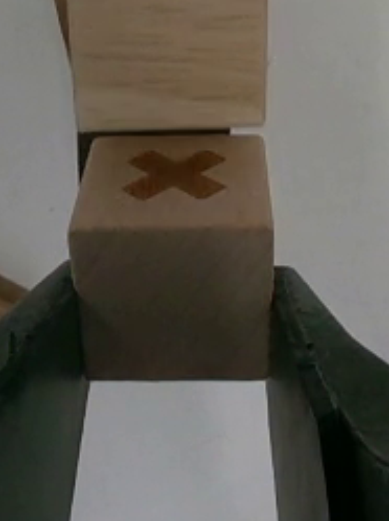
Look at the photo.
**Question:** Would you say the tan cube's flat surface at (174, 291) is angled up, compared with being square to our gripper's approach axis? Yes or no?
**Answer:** yes

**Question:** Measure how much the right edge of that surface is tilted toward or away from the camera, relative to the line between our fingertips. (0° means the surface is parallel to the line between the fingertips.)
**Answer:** away by 2 degrees

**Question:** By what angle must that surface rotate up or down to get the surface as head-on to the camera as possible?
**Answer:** turn it up by 35 degrees

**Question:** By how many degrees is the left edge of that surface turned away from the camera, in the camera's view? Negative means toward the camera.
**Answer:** 1

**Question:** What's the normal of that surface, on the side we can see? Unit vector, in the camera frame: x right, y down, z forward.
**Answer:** x=0.01, y=0.54, z=-0.84

